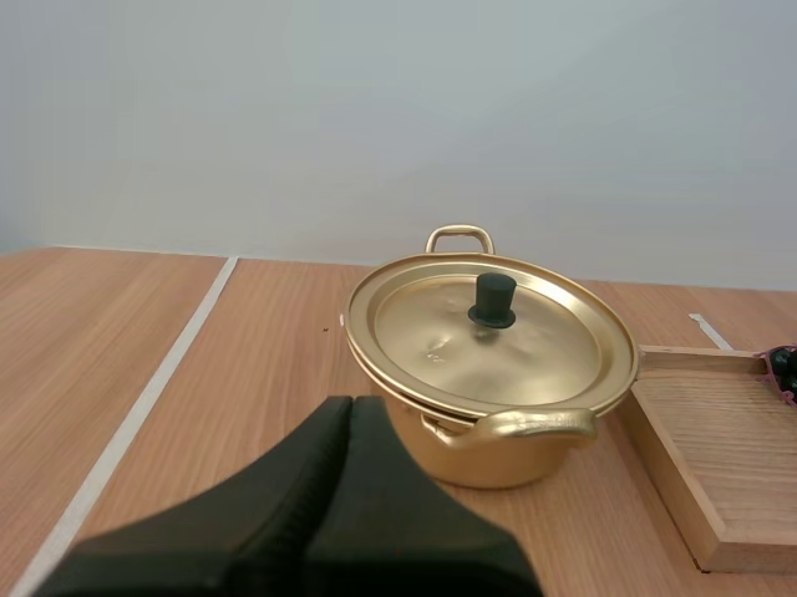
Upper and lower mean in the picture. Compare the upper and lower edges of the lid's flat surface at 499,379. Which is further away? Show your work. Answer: Normal (right, down, forward): [0.07, -0.85, -0.52]
Result: Upper
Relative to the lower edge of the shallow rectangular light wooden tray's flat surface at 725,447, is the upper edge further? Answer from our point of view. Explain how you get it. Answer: Normal (right, down, forward): [0.06, -0.85, -0.52]
Result: Yep
